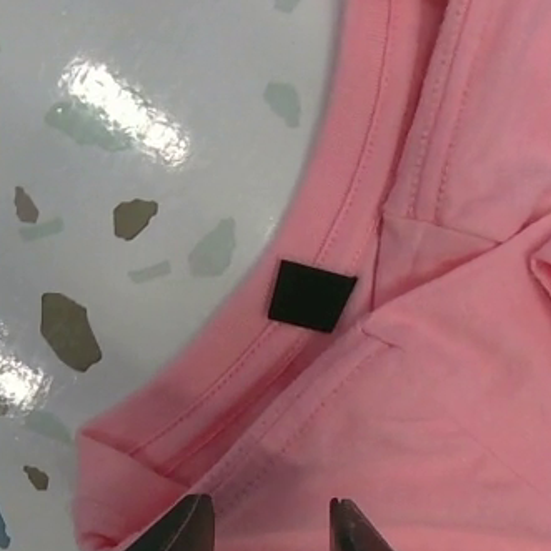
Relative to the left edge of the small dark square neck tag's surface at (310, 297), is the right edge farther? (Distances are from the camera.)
yep
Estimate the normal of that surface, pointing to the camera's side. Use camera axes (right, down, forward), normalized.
[0.12, -0.01, -0.99]
